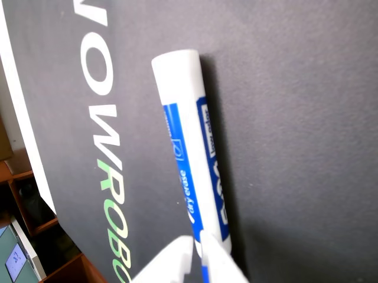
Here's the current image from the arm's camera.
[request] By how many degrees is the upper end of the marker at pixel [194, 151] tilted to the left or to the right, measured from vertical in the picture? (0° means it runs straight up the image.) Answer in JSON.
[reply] {"direction": "left", "degrees": 12}
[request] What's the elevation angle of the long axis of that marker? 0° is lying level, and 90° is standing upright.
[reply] 0°
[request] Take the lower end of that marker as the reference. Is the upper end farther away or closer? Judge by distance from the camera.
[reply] closer
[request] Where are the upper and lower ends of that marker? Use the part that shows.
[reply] [172, 51] and [216, 255]
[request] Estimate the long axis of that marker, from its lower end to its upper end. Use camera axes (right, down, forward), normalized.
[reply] (-0.21, -0.96, -0.20)
